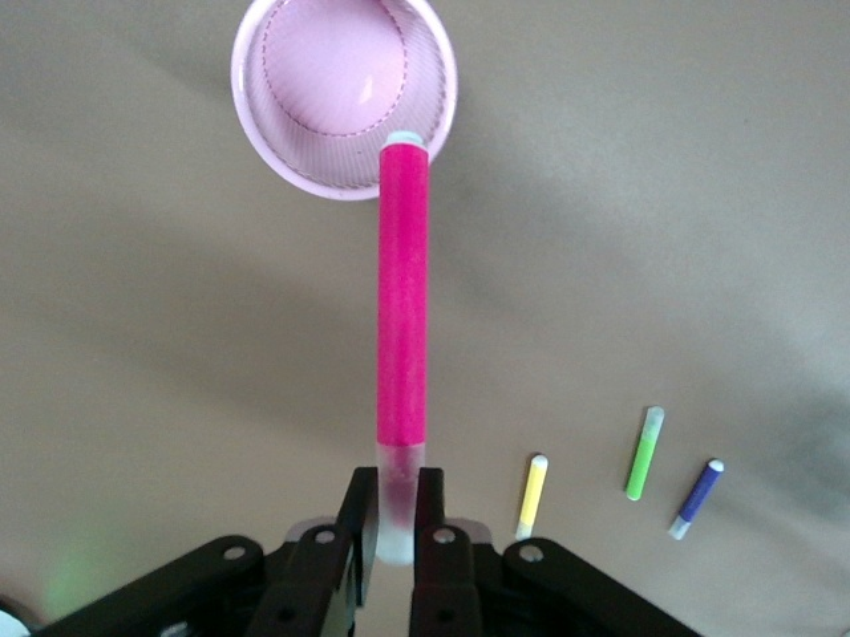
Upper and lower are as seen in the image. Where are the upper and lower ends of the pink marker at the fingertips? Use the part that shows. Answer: (403, 131) and (398, 563)
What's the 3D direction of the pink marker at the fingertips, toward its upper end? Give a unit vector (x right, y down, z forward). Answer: [0.01, -1.00, -0.02]
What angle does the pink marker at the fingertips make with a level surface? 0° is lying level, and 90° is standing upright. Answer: 31°
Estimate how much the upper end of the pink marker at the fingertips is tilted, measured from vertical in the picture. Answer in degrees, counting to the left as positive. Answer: -1
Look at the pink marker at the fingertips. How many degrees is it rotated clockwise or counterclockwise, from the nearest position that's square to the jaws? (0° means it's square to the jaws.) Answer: 2° clockwise
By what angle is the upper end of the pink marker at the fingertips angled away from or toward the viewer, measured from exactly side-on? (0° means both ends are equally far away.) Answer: 5° toward the viewer
